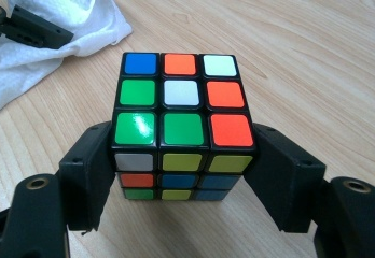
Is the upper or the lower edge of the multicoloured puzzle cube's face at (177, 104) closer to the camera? lower
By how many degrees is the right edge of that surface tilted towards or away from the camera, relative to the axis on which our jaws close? away by 1 deg
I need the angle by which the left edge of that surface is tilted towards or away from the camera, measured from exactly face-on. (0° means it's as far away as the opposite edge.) towards by 7 deg
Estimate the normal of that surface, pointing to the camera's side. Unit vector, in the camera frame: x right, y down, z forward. [0.13, -0.52, -0.84]
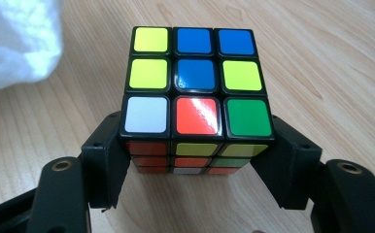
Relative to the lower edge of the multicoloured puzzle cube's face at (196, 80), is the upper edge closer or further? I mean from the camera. further
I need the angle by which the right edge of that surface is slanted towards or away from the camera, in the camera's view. away by 7 deg
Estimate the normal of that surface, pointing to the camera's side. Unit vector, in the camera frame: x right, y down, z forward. [0.07, -0.40, -0.91]
